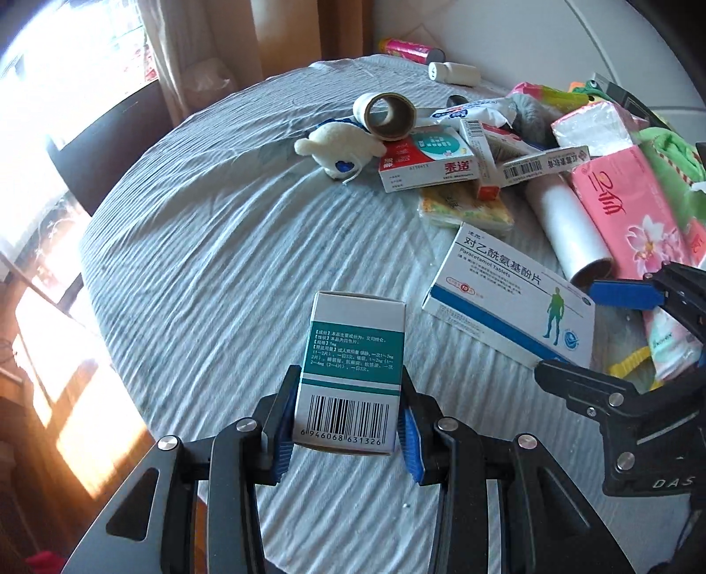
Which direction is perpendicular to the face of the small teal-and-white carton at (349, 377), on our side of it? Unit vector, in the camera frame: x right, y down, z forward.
[-0.01, -0.46, -0.89]
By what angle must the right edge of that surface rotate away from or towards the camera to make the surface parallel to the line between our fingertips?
turn it 3° away from the camera
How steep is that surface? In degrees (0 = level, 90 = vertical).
4°
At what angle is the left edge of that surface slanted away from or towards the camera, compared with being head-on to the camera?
1° away from the camera
